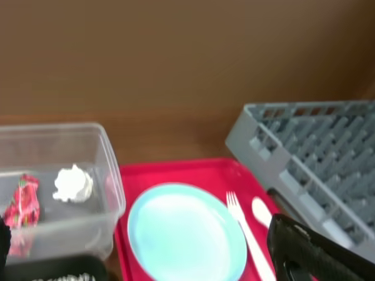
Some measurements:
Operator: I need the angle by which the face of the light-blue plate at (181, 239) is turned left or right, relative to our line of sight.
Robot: 17° right.
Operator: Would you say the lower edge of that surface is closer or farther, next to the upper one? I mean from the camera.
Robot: Closer.
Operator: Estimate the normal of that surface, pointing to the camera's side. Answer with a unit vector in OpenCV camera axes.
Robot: x=0.26, y=-0.75, z=-0.61
